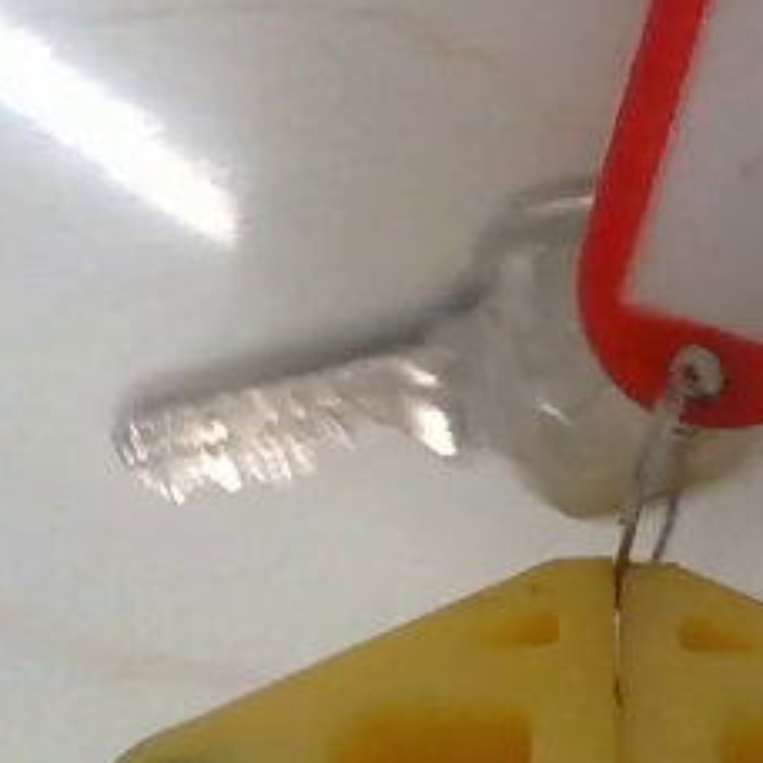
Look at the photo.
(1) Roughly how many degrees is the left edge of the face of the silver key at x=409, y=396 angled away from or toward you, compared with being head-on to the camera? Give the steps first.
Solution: Normal (right, down, forward): x=-0.11, y=0.50, z=-0.86
Result: 6° away from me
